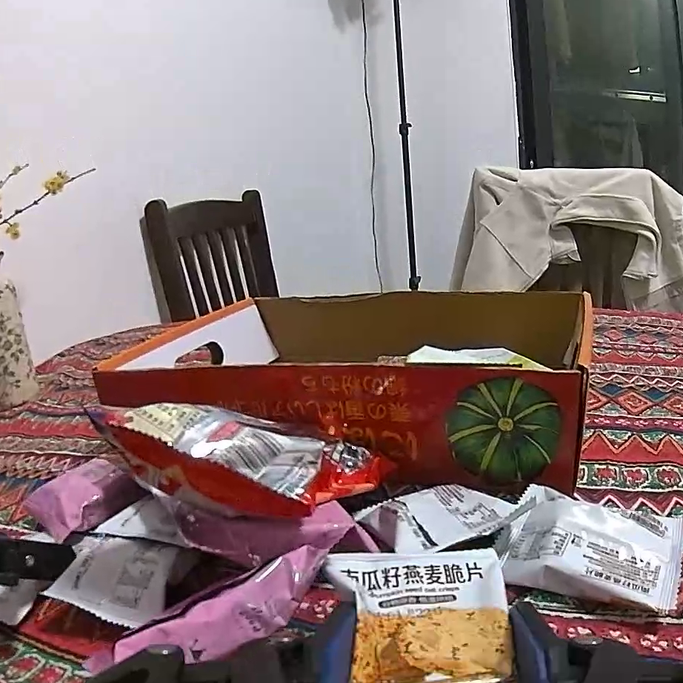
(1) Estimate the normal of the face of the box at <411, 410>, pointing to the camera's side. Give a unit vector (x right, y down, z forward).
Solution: x=-0.39, y=0.31, z=-0.87
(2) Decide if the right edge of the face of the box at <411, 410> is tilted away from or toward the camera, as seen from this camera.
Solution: Toward the camera.
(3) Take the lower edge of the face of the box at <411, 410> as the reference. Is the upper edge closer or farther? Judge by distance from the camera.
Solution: Closer.
